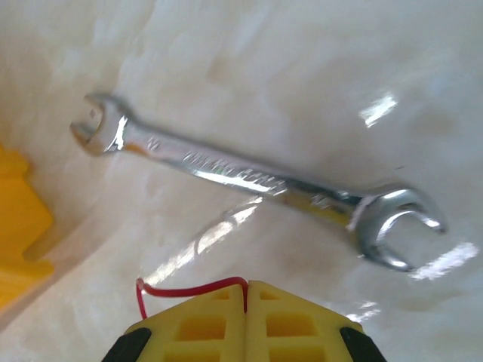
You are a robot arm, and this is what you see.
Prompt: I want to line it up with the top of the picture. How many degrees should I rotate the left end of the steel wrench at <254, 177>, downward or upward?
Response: Turn it 19° down.

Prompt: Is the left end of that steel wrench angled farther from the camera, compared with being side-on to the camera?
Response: Yes.

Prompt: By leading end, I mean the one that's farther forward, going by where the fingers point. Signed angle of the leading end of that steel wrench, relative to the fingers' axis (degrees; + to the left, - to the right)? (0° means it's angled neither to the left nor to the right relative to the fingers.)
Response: 70

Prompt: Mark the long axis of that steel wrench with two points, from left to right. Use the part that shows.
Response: <74, 114> and <441, 243>

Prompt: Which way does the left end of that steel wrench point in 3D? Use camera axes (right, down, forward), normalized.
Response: x=-0.92, y=-0.33, z=0.21

